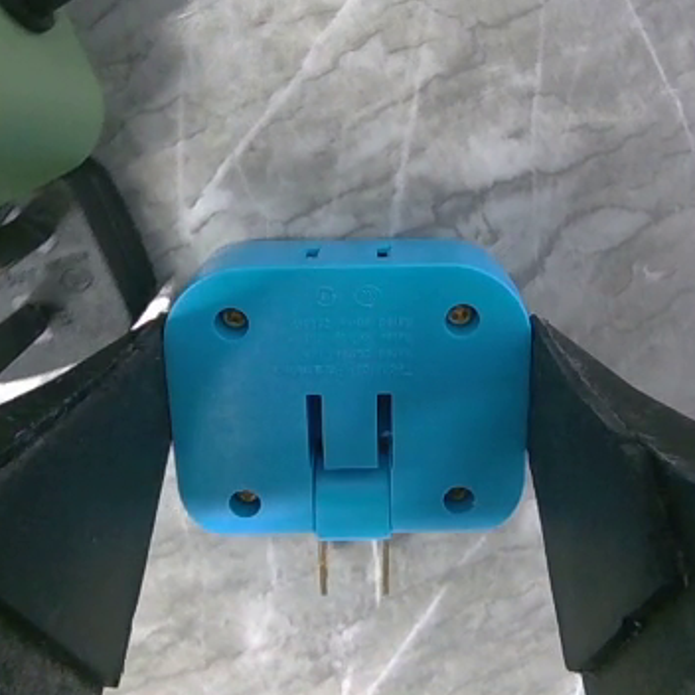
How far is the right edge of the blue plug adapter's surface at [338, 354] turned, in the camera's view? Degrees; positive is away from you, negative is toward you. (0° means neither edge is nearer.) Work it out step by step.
Normal (right, down, forward): x=0.00, y=0.42, z=-0.91
Result: -1

